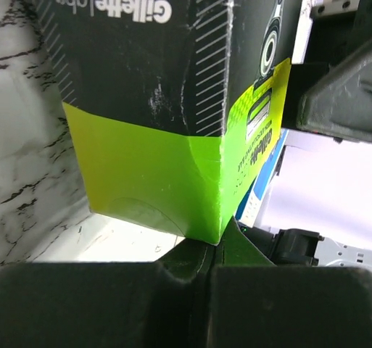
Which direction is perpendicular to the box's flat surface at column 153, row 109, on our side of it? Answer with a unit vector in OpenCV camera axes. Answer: x=-0.42, y=0.51, z=-0.75
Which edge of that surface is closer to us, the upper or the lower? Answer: Upper
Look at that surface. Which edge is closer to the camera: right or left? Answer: Right
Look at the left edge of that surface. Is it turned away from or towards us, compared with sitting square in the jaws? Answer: Away
